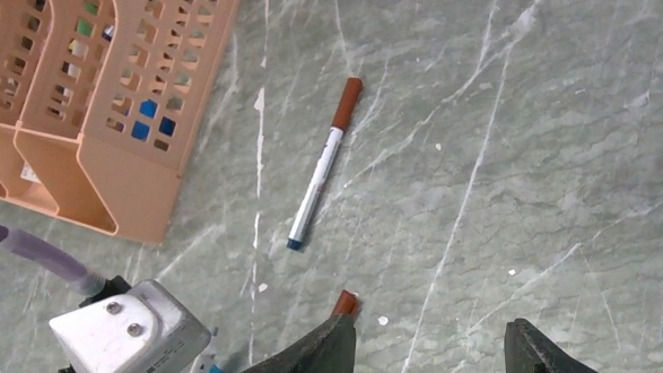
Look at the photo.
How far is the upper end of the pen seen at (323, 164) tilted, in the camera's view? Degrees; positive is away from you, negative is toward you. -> 8
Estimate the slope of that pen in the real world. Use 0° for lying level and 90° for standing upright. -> 0°
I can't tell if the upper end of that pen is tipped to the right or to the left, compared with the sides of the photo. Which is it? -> Right
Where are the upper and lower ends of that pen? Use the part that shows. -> (357, 78) and (291, 249)
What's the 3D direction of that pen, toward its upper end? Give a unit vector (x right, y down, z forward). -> (0.37, -0.92, 0.10)
